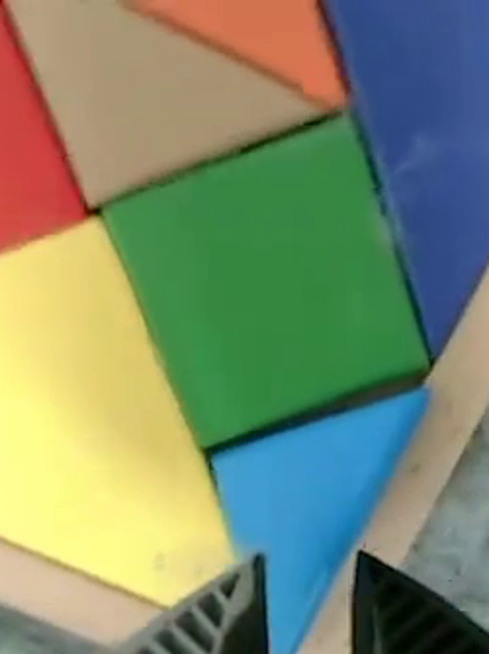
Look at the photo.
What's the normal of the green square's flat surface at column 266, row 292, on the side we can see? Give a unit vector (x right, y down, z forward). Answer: [-0.10, 0.18, -0.98]
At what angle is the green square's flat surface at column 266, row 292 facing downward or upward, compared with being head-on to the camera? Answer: Down by 8°
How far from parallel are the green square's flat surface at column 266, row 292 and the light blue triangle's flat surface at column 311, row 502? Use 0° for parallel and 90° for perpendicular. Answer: 2°
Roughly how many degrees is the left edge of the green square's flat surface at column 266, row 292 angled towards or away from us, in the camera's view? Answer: Away by 4°
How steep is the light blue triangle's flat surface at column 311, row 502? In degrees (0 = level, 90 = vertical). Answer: 2°
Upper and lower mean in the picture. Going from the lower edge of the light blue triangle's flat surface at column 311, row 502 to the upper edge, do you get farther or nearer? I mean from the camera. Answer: Nearer
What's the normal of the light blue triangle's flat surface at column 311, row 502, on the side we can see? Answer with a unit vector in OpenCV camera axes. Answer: [-0.09, 0.21, -0.97]
